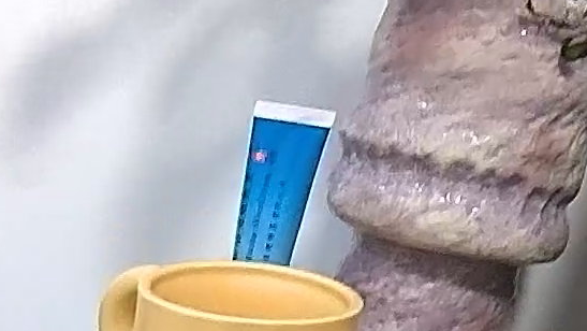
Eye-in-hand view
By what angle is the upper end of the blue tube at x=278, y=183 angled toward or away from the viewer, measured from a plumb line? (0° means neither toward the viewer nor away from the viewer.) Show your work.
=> Ends: upper x=294, y=104; lower x=263, y=262
Axis, lower to upper (right, down, forward): x=0.16, y=-0.99, z=-0.02
Up: x=0.18, y=-0.98, z=-0.12
Result: away by 6 degrees
